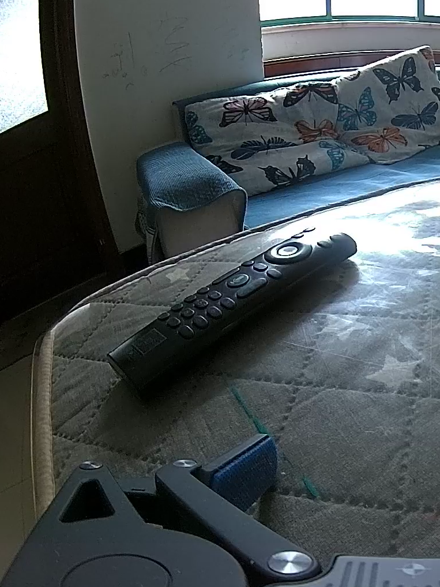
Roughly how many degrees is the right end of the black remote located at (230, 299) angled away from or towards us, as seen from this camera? away from us by 27 deg
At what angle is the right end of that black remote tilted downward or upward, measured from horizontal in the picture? upward by 34 deg
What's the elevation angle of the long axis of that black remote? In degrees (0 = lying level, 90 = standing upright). 1 deg
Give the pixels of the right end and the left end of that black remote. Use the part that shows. (346, 226) and (120, 379)
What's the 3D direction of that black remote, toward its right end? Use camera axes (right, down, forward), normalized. x=0.78, y=-0.49, z=0.40
